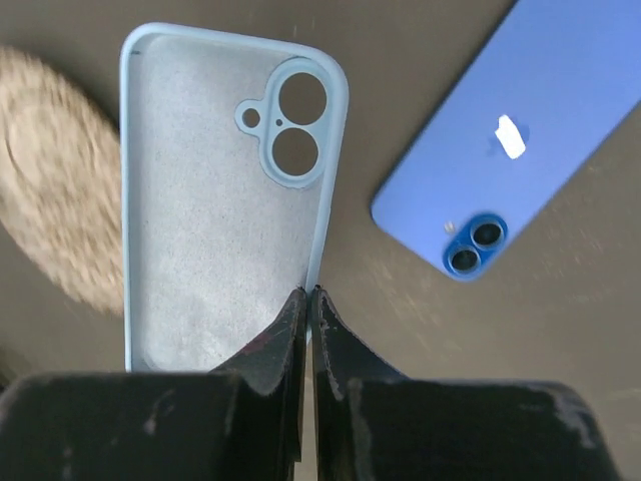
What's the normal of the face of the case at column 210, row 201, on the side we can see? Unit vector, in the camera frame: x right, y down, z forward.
(-0.06, 0.29, -0.96)
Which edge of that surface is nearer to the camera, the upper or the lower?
Upper
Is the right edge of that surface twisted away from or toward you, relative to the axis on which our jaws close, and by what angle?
Toward by 4 degrees
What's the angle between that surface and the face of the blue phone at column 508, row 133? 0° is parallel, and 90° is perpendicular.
9 degrees
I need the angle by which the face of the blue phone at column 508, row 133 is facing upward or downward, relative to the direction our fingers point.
Up by 32 degrees
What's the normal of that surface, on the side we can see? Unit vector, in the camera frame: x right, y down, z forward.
(-0.22, 0.29, -0.93)
